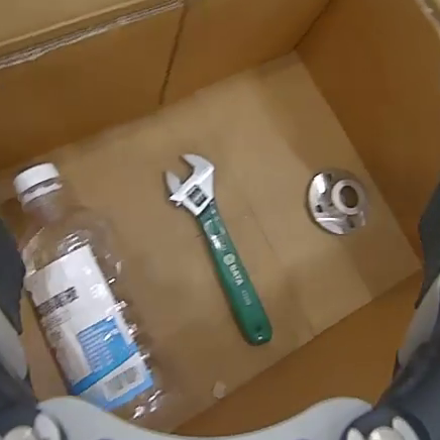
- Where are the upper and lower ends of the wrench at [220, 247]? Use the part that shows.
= [181, 157] and [263, 344]
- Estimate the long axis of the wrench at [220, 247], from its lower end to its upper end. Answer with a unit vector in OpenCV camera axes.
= x=-0.41, y=-0.91, z=0.06
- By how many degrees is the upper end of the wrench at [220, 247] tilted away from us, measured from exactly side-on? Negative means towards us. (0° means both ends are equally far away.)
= 1
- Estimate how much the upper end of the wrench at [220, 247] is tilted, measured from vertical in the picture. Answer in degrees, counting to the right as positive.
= -24
